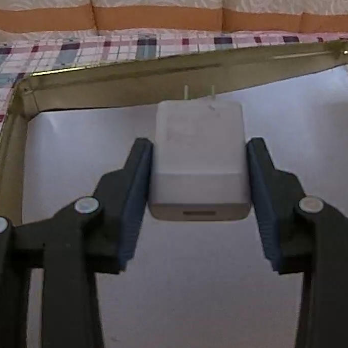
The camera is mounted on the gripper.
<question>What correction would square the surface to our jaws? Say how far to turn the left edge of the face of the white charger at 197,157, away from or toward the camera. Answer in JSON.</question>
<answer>{"turn": "none", "degrees": 0}</answer>
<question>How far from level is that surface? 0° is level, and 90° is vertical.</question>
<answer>13 degrees</answer>
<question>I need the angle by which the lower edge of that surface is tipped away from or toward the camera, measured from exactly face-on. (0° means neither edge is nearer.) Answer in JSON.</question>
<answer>{"direction": "toward", "degrees": 27}</answer>
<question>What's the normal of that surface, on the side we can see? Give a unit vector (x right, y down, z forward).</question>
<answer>(-0.05, -0.41, -0.91)</answer>
